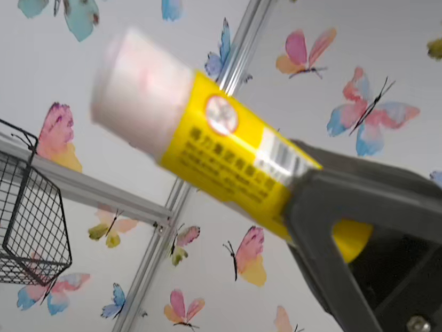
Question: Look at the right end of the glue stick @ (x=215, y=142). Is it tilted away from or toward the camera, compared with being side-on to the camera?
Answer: Away from the camera.

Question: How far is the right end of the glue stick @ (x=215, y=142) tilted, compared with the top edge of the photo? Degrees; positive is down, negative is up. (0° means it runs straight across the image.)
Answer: 37

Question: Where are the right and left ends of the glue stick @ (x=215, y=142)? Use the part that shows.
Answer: (x=309, y=213) and (x=102, y=58)

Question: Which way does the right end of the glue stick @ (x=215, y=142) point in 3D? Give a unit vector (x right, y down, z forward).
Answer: [0.84, 0.52, 0.17]

